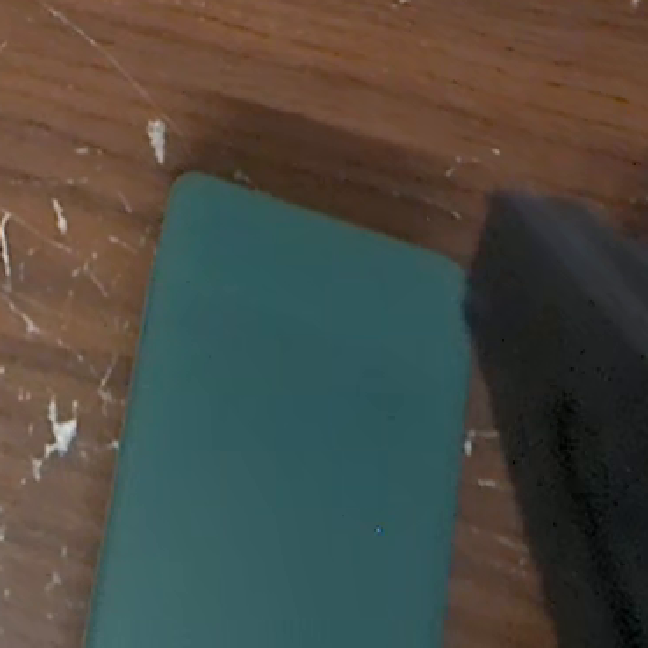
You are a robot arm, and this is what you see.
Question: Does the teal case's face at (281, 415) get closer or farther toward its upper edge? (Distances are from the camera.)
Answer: Closer

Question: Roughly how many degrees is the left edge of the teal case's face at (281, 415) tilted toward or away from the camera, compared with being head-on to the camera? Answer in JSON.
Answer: {"direction": "toward", "degrees": 8}

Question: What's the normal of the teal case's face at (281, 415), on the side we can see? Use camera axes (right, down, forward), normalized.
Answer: [0.17, 0.11, -0.98]

